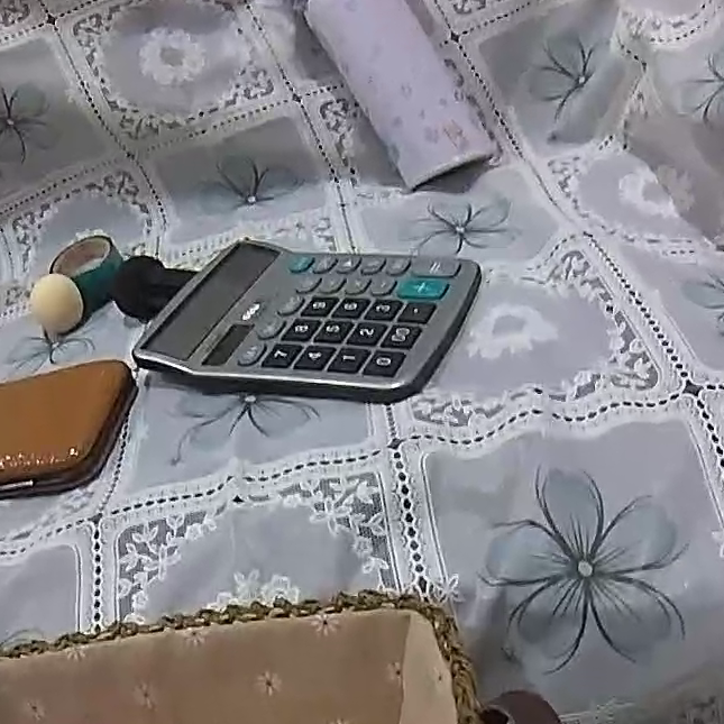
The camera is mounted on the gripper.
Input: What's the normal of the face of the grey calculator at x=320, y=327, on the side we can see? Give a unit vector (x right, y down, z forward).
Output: [-0.18, -0.80, -0.57]
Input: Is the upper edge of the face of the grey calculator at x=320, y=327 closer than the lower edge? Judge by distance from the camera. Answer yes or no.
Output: no
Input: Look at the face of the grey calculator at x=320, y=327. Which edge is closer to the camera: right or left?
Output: right
